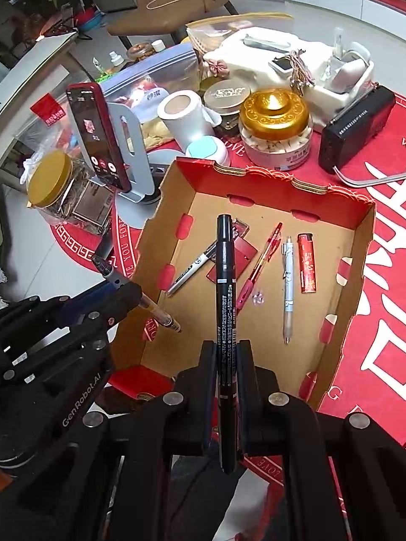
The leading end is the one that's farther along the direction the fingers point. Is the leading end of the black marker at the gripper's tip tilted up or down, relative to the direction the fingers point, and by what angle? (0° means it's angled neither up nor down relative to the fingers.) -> up by 74 deg
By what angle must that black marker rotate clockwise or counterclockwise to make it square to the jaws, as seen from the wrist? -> turn it clockwise by 1 deg
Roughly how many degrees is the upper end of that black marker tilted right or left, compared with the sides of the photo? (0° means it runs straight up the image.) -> left by 1 deg
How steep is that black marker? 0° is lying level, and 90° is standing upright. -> 7 deg
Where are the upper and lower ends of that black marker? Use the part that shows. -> column 223, row 214 and column 229, row 473
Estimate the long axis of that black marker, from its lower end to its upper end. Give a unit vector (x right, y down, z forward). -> x=-0.02, y=-1.00, z=0.06
